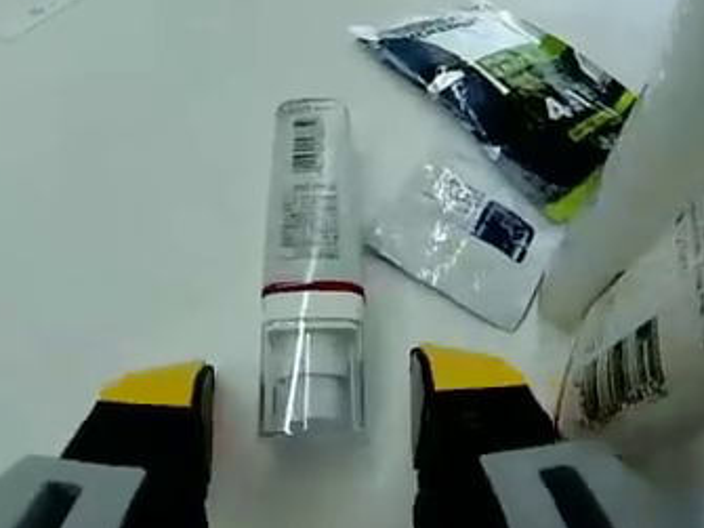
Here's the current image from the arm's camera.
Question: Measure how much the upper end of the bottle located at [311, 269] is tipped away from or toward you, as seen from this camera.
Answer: Away by 30 deg

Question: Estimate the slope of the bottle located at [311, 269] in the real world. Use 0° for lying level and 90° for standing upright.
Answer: 4 deg

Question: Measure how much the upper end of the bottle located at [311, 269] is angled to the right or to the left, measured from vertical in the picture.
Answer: 0 deg

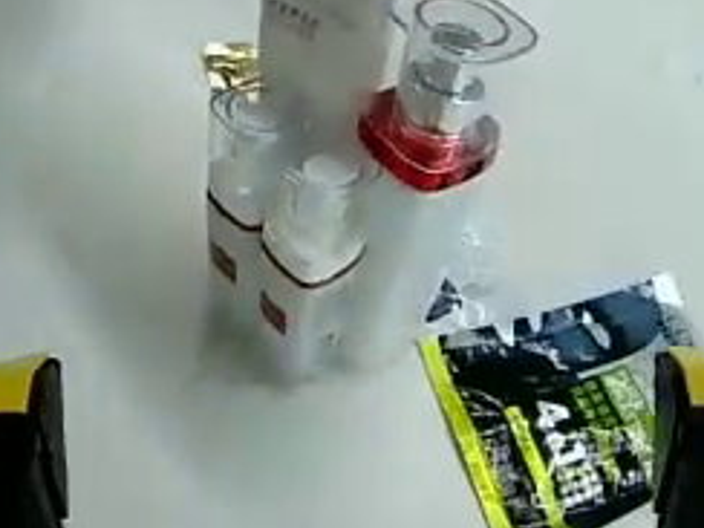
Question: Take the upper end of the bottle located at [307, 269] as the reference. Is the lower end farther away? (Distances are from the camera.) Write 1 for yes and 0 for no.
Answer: 1

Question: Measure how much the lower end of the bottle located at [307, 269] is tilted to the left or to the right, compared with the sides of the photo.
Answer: Left by 7 deg

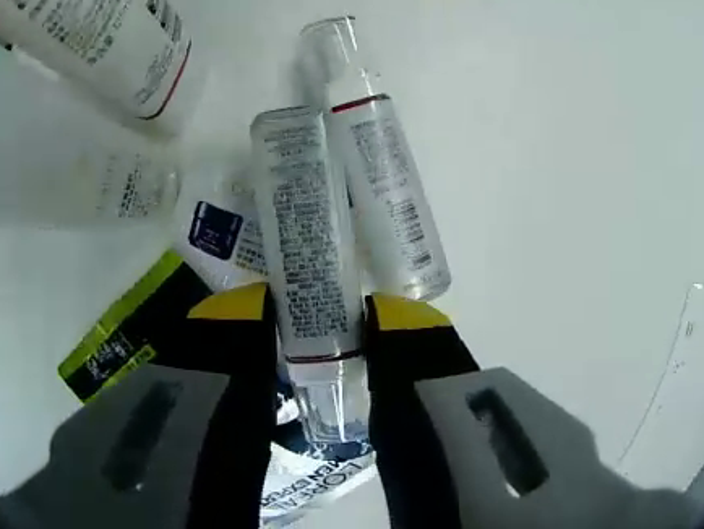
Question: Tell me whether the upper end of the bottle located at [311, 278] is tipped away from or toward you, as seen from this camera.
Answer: Toward

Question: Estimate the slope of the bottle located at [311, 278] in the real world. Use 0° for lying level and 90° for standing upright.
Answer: 4 deg

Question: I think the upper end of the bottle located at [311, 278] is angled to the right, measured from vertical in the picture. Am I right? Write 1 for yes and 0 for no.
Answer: 0

